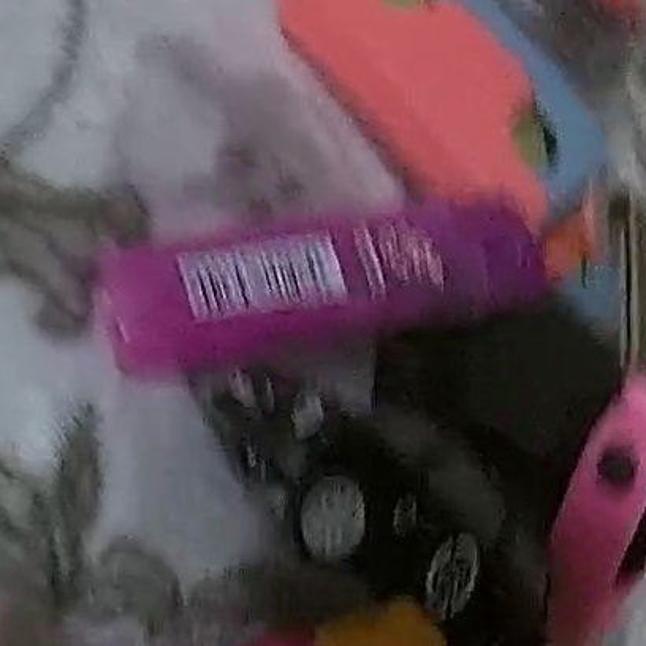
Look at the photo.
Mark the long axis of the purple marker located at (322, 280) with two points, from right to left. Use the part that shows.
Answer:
(540, 240) and (99, 324)
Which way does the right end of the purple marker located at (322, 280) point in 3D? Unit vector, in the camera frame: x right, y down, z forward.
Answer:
x=0.91, y=-0.19, z=0.38
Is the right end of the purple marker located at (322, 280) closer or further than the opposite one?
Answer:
further
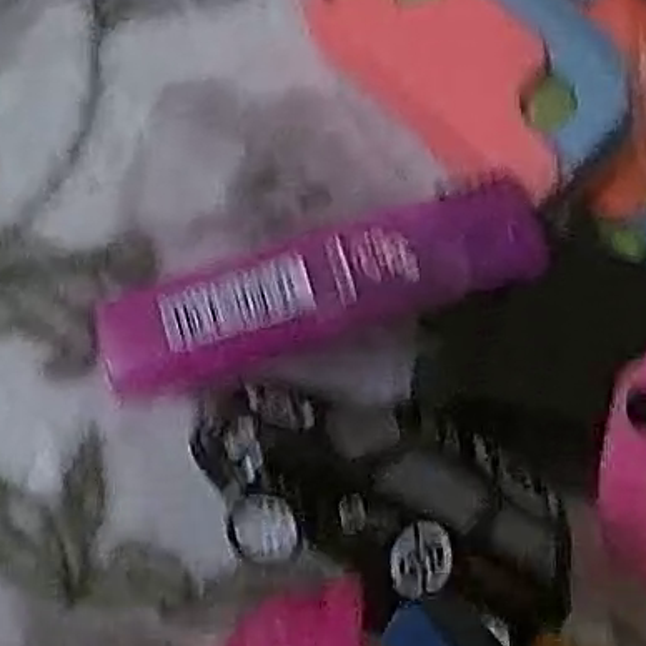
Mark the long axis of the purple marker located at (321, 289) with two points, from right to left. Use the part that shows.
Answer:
(538, 215) and (101, 361)
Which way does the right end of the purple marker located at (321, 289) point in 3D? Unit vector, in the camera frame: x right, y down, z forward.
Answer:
x=0.95, y=-0.30, z=0.00
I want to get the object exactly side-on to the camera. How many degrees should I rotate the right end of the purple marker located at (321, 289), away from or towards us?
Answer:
turn it 1° towards us
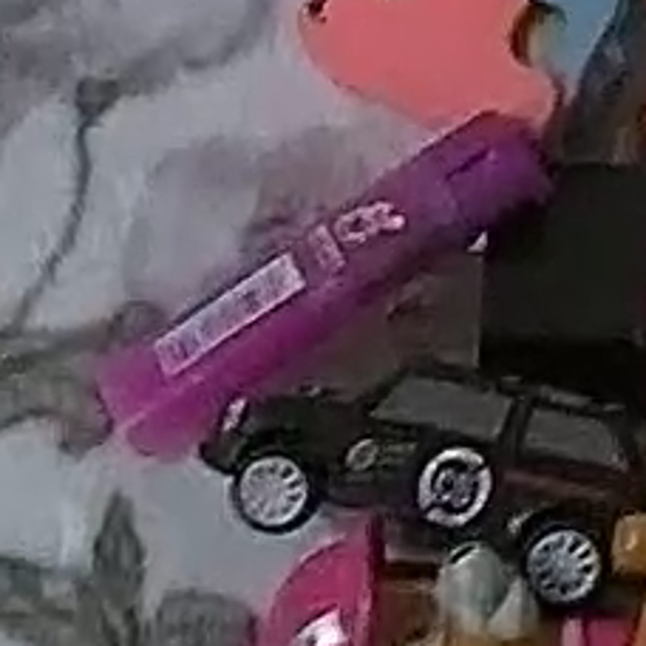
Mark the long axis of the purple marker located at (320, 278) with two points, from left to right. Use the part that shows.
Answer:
(110, 424) and (534, 136)
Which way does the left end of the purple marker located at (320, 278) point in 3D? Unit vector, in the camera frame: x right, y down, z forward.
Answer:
x=-0.82, y=0.56, z=0.12
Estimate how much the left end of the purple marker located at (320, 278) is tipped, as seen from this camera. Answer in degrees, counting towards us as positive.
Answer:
-6
